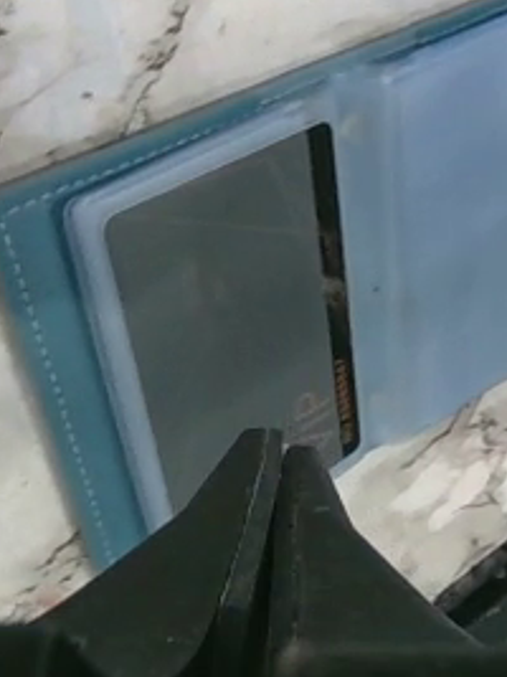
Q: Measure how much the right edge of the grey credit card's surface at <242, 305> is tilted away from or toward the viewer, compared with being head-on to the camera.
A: 39 deg away from the viewer
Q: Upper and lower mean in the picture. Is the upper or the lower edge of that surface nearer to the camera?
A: The upper edge
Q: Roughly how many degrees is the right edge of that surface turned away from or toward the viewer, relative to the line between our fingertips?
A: 39 deg away from the viewer
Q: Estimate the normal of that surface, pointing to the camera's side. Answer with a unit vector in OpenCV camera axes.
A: [0.59, 0.38, -0.71]
